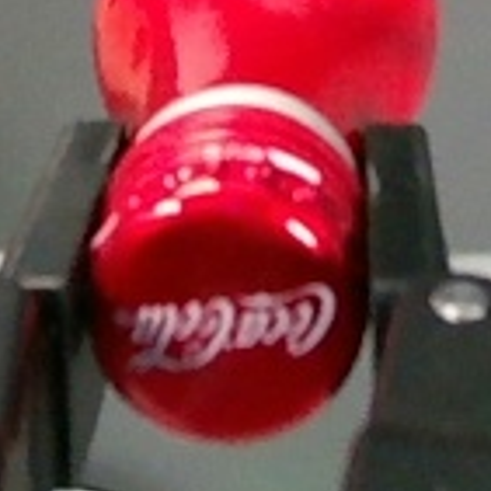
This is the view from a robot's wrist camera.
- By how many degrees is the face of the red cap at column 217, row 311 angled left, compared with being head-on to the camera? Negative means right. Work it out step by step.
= Normal (right, down, forward): x=-0.07, y=0.50, z=-0.86
Result: 6
